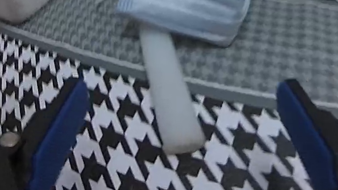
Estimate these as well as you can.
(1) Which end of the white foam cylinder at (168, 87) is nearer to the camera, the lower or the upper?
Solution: The lower end.
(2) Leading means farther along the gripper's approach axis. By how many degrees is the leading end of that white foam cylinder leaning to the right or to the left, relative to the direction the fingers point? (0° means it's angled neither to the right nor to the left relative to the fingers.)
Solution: To the left by 14 degrees.
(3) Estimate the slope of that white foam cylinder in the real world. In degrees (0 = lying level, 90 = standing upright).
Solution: 0 degrees.
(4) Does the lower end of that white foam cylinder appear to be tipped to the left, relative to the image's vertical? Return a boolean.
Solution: False
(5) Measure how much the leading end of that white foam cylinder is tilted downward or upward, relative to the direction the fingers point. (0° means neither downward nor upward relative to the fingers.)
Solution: Upward by 21 degrees.
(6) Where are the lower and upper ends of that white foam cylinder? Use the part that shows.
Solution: (186, 153) and (152, 21)
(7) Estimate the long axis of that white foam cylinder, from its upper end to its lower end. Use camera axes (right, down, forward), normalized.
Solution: [0.19, 0.79, -0.59]
